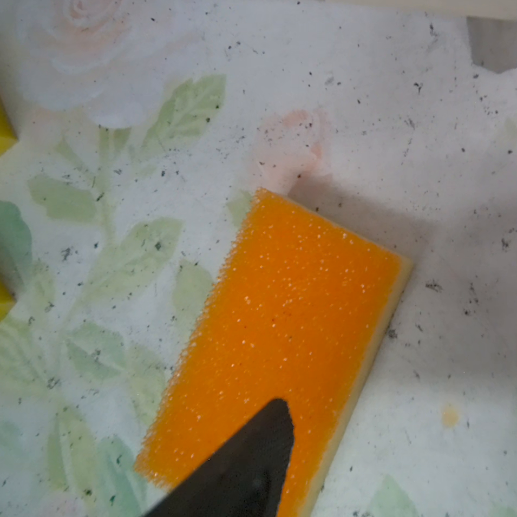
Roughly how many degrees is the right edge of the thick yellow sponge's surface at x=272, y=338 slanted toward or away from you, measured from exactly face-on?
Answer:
toward by 33 deg
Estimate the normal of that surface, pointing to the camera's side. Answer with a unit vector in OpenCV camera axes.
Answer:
(-0.57, 0.01, -0.82)
